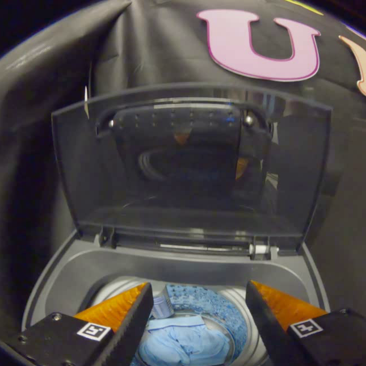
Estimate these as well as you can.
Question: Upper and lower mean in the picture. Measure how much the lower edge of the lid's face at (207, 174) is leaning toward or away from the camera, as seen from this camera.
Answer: 18° away.

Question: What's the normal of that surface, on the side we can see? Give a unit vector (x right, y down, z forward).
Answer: [-0.16, 0.37, -0.92]

